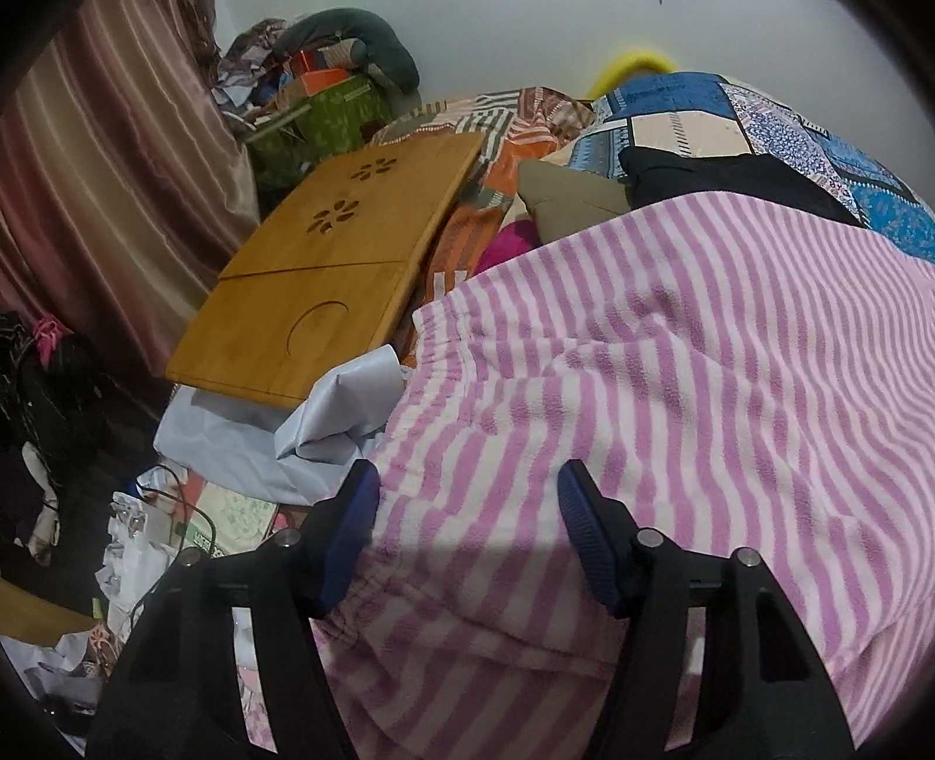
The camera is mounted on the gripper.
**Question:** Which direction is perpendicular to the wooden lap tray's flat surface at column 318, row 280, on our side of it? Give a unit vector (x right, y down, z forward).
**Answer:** (-0.20, -0.50, -0.84)

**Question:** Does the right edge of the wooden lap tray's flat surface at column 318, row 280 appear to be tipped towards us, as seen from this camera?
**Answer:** Yes

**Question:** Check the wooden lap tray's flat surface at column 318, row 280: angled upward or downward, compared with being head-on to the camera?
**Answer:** Up

